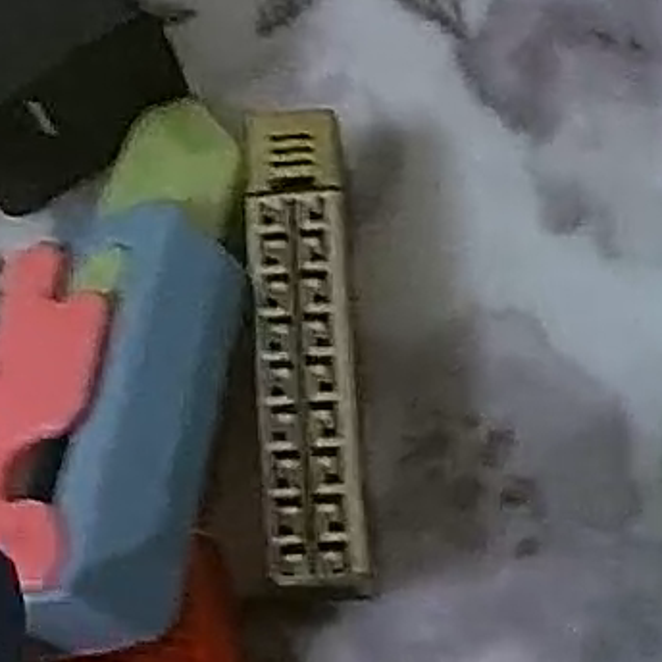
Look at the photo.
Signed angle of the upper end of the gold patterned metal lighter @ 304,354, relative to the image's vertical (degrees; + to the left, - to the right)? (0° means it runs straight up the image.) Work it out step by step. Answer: Ends: upper 286,110; lower 326,598
Result: 5
